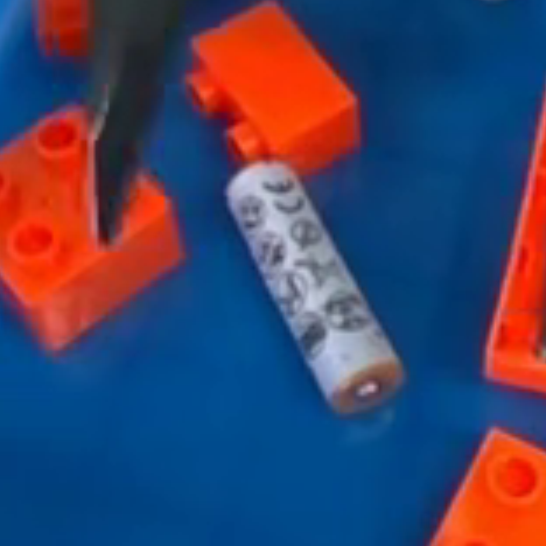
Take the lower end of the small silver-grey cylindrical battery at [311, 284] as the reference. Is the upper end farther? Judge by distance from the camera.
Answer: Yes.
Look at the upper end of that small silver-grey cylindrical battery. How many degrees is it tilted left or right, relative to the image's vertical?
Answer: 28 degrees left.
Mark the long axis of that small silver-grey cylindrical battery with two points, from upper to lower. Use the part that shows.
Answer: [249, 166] and [374, 405]
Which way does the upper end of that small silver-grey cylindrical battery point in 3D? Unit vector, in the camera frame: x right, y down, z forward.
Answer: (-0.40, -0.79, 0.45)
